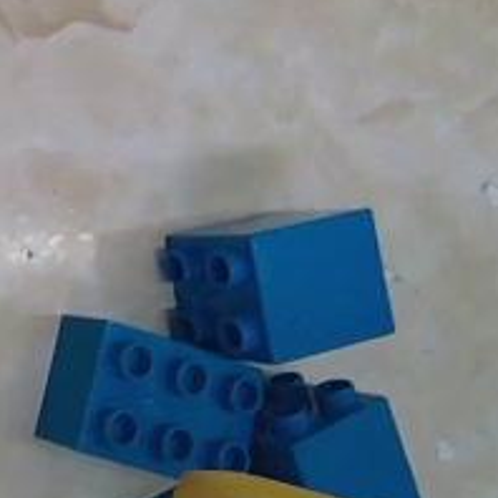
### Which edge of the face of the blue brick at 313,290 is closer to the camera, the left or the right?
left

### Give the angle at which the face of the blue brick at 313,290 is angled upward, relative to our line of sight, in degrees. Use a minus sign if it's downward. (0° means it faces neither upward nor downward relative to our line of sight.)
0

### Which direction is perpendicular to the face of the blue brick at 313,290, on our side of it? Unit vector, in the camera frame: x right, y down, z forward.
x=0.66, y=-0.03, z=-0.75

